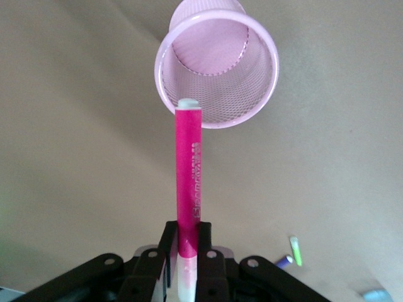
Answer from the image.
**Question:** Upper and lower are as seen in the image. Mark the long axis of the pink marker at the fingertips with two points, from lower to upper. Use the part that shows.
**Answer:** (186, 301) and (190, 99)

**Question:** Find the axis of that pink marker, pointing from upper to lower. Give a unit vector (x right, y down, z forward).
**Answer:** (-0.03, 0.96, 0.29)

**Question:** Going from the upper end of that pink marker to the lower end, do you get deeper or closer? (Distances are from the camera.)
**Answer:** deeper

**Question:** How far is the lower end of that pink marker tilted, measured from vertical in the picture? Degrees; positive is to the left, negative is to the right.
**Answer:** 1

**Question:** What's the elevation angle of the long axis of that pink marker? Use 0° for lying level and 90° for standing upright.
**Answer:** 25 deg

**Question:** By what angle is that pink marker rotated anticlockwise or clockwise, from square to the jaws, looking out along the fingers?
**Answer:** 3 deg clockwise

